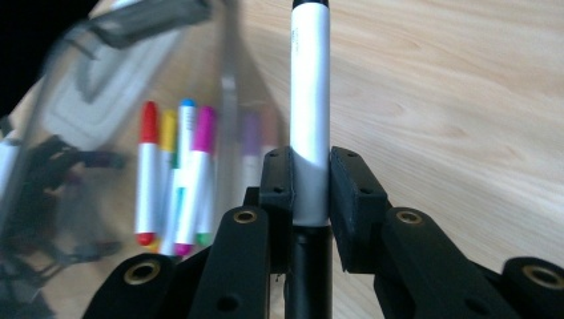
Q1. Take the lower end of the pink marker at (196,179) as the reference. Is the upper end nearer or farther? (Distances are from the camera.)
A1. farther

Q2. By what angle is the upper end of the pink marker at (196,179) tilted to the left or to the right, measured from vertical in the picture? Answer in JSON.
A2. {"direction": "right", "degrees": 11}

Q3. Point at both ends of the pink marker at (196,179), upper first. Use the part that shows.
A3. (211,107) and (181,254)

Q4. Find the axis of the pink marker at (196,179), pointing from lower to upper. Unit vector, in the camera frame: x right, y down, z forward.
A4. [0.11, -0.95, 0.29]

